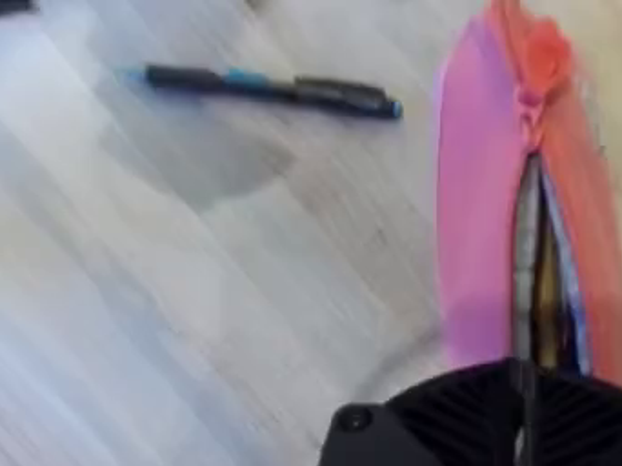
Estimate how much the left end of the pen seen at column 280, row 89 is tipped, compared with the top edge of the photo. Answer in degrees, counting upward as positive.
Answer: 7
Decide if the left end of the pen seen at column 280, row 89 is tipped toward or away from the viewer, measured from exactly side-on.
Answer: away
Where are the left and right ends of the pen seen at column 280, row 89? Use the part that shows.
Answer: column 142, row 73 and column 403, row 104
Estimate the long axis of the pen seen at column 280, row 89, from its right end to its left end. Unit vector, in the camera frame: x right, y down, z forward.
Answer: [-0.95, -0.10, 0.29]
